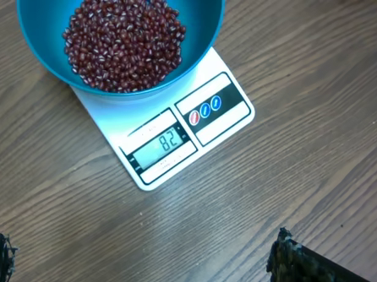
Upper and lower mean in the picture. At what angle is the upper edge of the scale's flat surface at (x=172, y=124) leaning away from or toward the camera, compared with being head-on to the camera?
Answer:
Away from the camera by 8 deg
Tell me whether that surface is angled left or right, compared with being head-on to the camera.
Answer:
Right
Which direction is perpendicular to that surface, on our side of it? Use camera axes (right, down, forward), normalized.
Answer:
(0.22, -0.08, -0.97)
